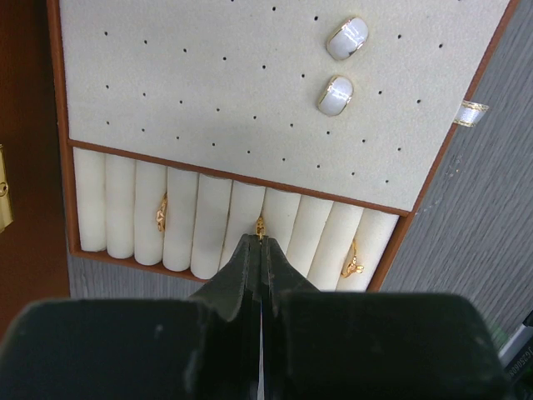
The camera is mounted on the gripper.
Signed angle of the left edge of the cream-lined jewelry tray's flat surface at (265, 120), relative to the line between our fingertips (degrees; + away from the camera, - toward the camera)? 5
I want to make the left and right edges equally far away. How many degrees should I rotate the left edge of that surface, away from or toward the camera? turn it toward the camera by 5 deg
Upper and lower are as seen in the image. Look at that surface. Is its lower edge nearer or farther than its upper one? farther
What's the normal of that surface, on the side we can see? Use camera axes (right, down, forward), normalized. [-0.08, 0.47, -0.88]
